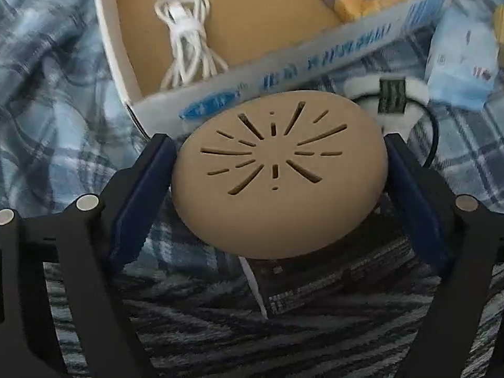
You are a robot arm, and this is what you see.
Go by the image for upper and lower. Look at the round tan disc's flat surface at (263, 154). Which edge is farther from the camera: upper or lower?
upper
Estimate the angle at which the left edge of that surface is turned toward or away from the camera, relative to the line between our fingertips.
away by 8 degrees
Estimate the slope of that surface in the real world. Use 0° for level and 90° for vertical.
21 degrees
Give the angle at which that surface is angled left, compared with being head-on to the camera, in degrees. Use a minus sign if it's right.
12
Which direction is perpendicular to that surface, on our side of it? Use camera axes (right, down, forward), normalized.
(-0.17, -0.58, -0.79)
